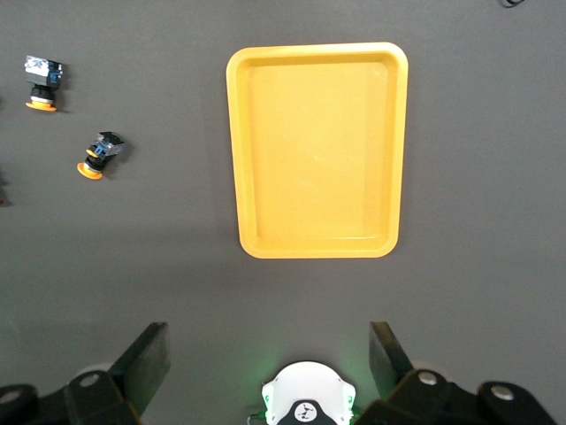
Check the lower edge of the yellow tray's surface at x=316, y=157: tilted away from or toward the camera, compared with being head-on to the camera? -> away from the camera
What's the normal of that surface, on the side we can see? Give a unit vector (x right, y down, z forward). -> [-0.07, 0.30, -0.95]
